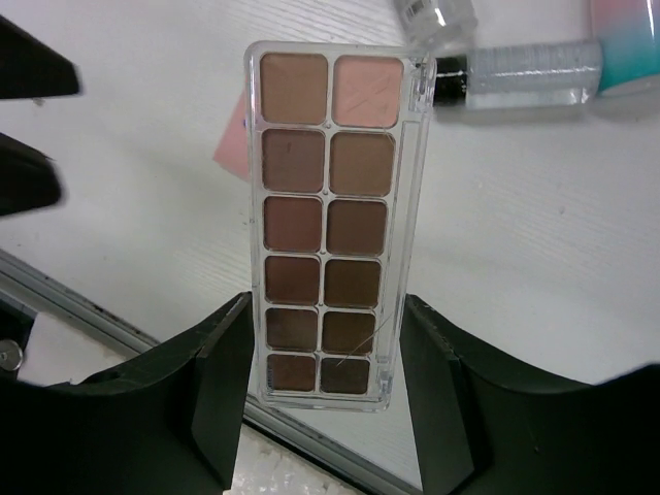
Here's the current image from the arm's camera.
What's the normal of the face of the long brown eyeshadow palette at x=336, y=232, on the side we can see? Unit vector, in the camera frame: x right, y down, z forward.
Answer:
[-0.04, 0.40, -0.92]
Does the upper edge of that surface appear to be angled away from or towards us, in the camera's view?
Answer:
towards
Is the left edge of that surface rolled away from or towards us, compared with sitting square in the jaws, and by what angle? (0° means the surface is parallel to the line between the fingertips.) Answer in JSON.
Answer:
{"direction": "away", "degrees": 2}
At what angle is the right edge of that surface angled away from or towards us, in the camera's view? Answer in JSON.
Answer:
{"direction": "towards", "degrees": 2}
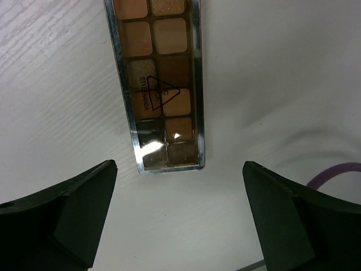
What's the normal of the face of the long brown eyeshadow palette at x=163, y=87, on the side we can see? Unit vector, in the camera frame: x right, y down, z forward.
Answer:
[0.05, 0.48, -0.87]
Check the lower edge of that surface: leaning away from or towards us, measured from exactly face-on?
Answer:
away
